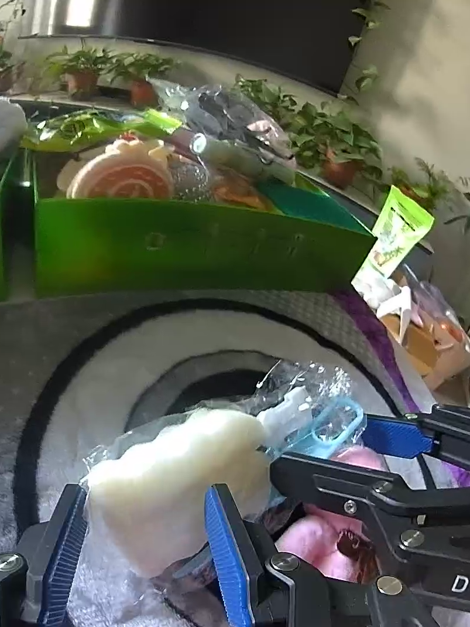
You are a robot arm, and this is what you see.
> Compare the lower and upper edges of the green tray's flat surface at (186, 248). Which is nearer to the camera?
Upper
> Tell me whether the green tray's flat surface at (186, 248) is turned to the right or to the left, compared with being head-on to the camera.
Right
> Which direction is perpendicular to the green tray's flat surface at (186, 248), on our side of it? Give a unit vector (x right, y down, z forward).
[0.42, 0.68, -0.61]
